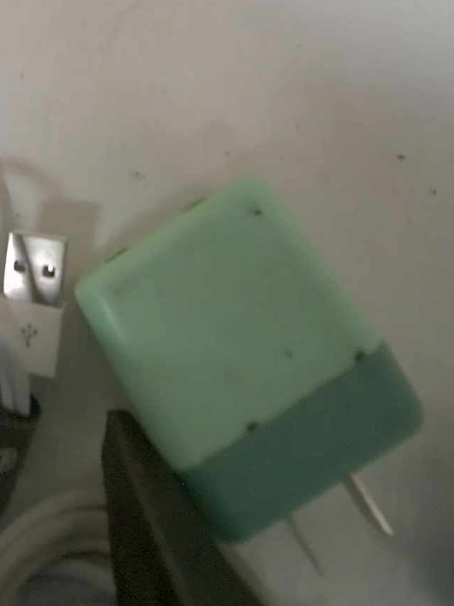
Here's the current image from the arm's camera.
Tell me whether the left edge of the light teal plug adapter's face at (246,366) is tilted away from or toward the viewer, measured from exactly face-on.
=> toward
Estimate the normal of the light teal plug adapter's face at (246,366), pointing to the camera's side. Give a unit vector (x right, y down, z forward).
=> x=0.33, y=0.02, z=-0.95
